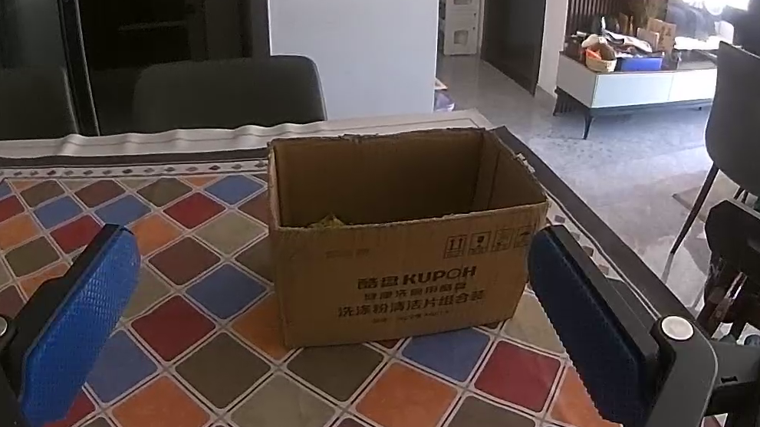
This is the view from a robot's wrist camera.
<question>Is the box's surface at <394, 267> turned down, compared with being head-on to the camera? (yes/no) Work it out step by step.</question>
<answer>Normal (right, down, forward): (0.18, 0.60, -0.78)
Result: yes</answer>
